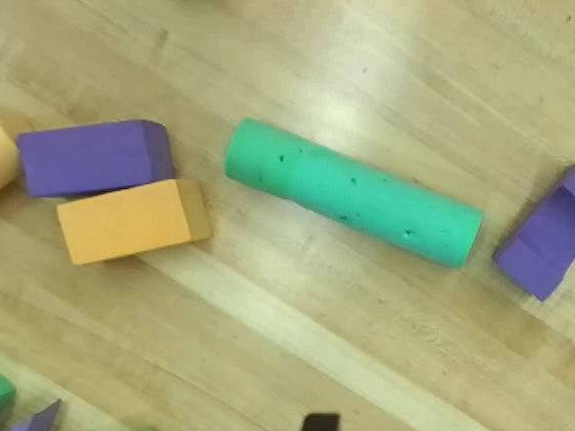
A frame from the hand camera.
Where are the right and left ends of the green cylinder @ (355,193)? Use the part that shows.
(471,245) and (232,138)
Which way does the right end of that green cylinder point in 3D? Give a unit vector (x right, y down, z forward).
(0.89, 0.38, -0.24)
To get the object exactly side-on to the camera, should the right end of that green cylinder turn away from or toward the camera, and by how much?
Turn it 10 degrees away from the camera.
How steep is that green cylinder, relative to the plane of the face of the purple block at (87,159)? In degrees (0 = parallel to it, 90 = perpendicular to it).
4 degrees.
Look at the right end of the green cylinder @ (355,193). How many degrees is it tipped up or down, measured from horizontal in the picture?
24 degrees down.
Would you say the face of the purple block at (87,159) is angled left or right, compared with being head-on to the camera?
Left.
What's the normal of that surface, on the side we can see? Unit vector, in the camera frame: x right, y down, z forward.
(-0.19, -0.02, -0.98)
